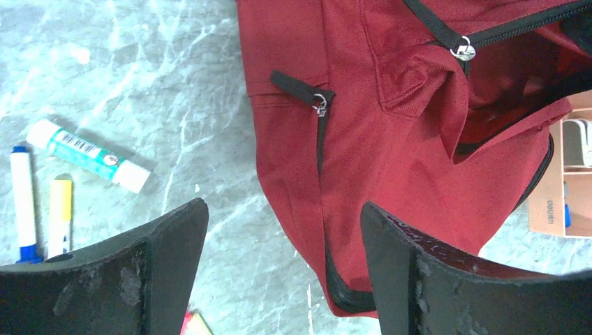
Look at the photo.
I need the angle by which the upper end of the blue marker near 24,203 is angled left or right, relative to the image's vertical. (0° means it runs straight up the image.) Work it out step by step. Ends: upper 20,145; lower 29,262
Result: left by 5 deg
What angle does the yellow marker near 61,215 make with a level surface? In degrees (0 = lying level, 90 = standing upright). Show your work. Ends: upper 61,174; lower 60,257
Axis, lower to upper (right, down, forward): (-0.05, -1.00, 0.08)
Up: (0.35, 0.00, -0.94)
Result: 5 deg
